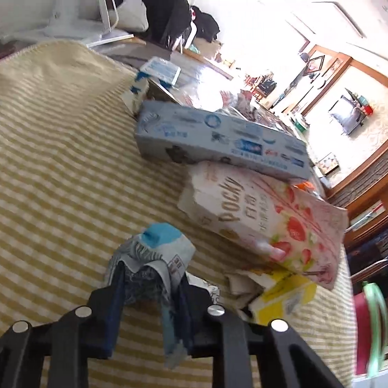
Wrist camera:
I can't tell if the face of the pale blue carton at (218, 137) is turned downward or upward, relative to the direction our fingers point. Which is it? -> Upward
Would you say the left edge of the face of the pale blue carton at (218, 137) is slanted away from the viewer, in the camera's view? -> Nope
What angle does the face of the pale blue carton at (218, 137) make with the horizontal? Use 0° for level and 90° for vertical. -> 39 deg
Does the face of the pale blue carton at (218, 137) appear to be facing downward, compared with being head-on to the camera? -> Nope
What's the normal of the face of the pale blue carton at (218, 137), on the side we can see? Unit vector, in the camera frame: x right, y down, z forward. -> (0.08, -0.22, -0.97)
